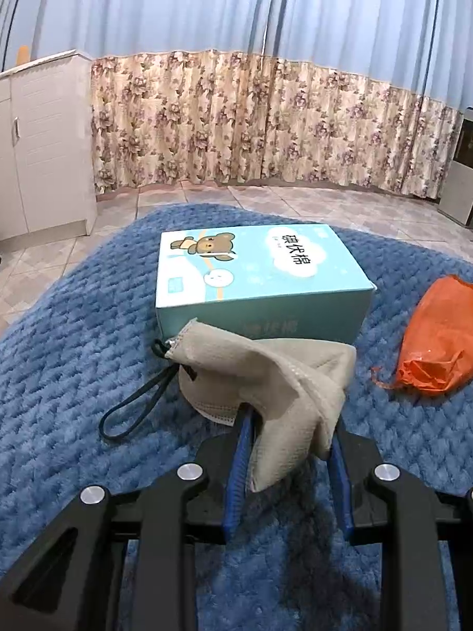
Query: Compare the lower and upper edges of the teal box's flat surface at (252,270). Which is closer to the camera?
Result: lower
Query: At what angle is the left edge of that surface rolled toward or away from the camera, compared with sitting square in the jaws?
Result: 6° toward
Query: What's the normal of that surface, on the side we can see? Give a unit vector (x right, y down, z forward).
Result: [0.01, -0.72, -0.70]
